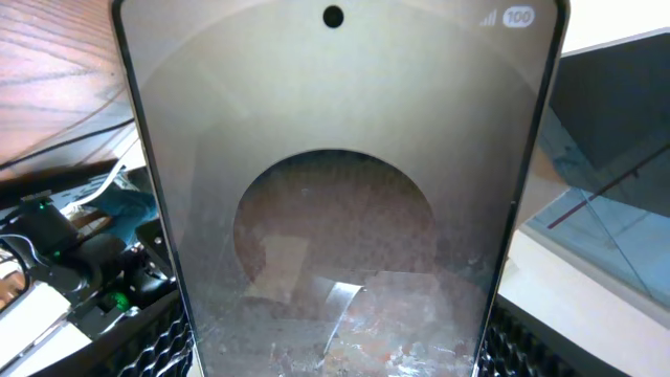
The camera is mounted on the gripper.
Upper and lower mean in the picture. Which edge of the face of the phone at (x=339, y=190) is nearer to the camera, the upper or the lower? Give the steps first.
Normal (right, down, forward): [-0.04, 0.39, -0.92]
Result: Upper
